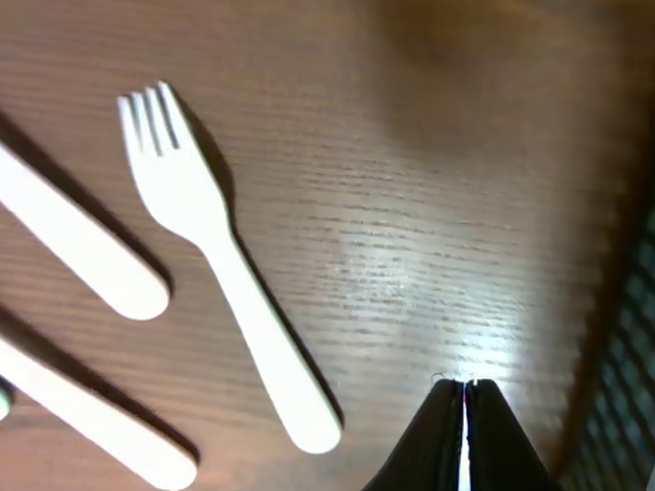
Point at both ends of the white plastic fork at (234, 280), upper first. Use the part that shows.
(129, 91) and (329, 449)
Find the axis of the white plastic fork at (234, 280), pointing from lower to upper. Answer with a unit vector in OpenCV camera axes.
[-0.40, -0.88, -0.25]
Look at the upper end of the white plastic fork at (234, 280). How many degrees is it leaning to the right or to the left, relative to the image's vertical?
29 degrees to the left
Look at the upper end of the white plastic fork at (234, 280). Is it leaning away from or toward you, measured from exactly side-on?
Toward me
